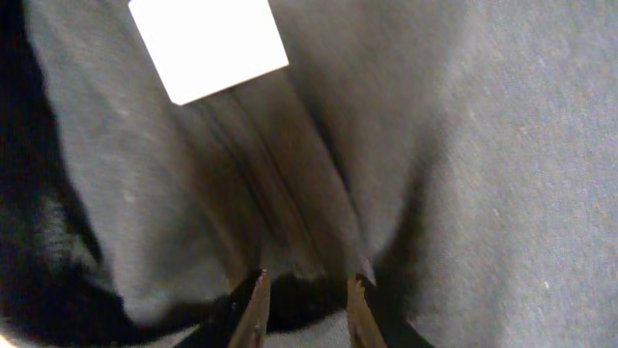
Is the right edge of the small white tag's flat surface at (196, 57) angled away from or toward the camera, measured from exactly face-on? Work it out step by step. Normal (right, down, forward): [-0.17, 0.11, -0.98]
Result: toward the camera
